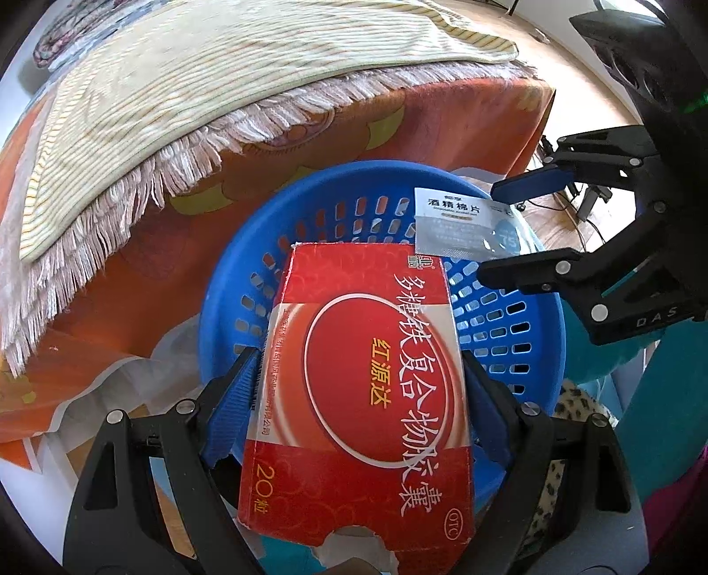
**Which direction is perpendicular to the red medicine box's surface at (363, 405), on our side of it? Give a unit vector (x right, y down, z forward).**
x=-0.03, y=-0.62, z=-0.78

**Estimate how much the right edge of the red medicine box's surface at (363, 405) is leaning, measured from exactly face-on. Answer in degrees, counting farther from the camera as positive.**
0

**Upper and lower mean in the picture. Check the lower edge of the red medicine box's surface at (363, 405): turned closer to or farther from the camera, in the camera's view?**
closer to the camera

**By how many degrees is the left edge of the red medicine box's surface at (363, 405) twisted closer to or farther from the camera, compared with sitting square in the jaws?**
2° farther from the camera

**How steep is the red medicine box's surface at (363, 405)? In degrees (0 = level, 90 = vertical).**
29°

